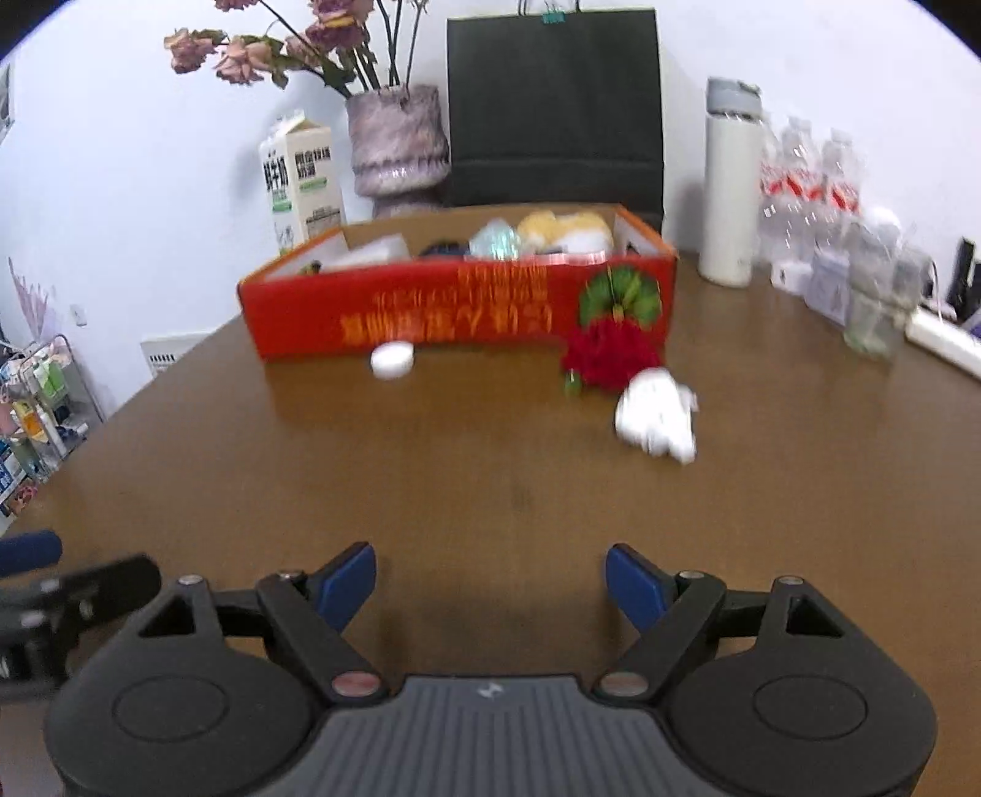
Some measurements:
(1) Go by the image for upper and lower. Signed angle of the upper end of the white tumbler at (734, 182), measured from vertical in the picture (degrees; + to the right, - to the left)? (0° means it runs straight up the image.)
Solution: 4
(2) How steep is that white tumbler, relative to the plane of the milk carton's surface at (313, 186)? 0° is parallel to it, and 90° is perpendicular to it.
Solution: 2°.
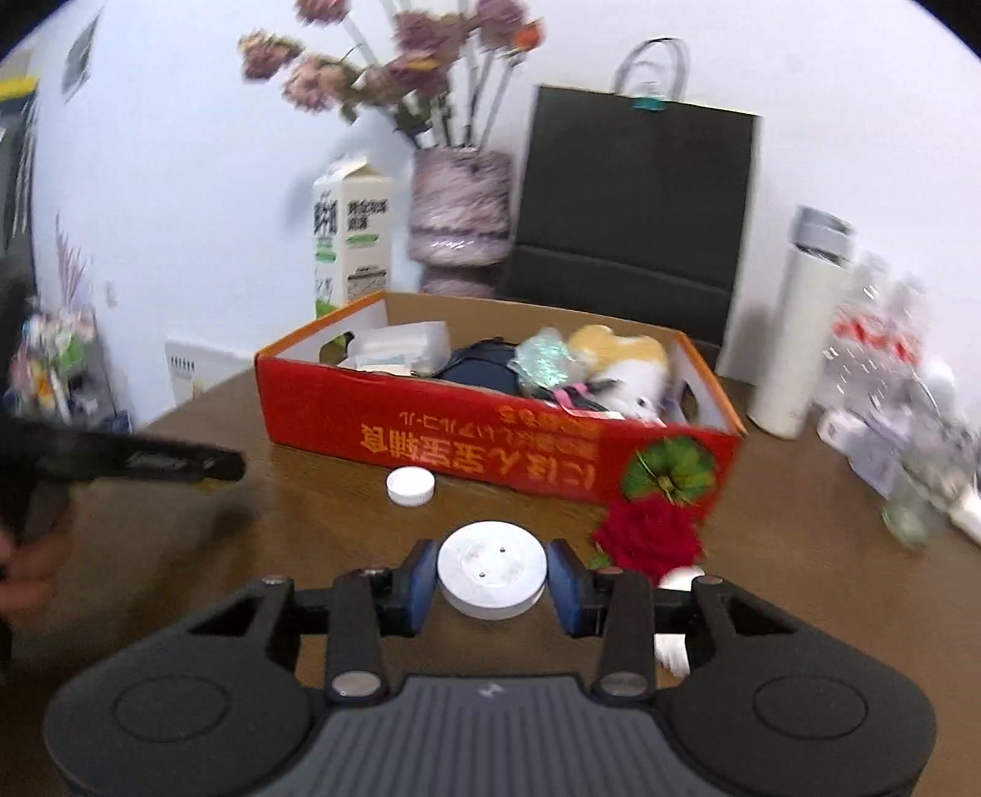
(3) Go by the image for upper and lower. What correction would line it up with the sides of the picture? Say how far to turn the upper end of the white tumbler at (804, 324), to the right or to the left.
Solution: Turn it 14° left.
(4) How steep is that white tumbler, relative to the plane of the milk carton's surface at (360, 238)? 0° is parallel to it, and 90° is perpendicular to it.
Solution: 0°.
